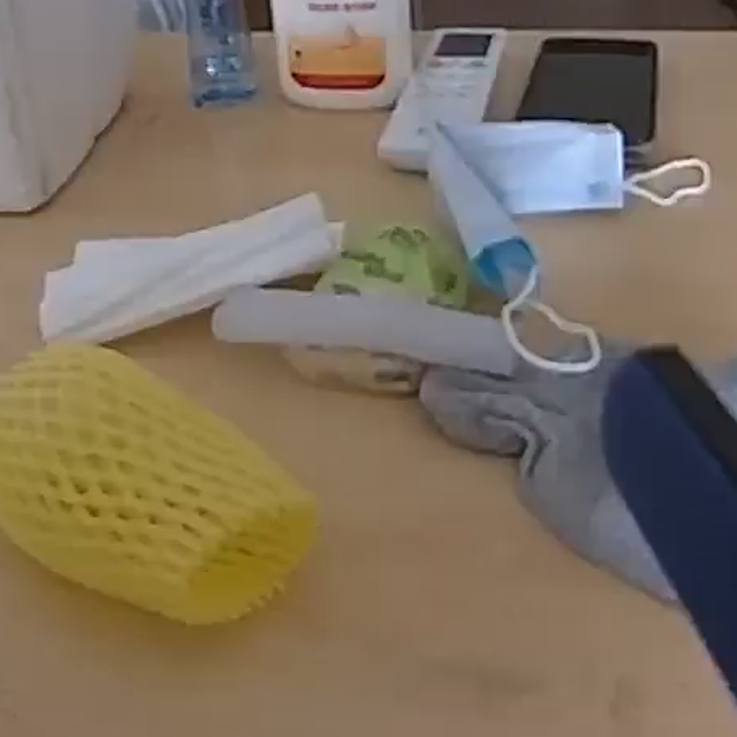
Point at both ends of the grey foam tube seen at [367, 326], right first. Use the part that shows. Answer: [520, 344] and [214, 304]
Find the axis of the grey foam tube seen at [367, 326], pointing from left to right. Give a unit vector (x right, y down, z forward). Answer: x=0.96, y=0.15, z=-0.23
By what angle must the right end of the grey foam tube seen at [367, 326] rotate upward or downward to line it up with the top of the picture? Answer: turn it up by 7°
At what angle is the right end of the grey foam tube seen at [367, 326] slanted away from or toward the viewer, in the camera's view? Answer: toward by 14°
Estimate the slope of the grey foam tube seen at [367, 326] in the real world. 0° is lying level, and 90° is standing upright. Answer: 1°
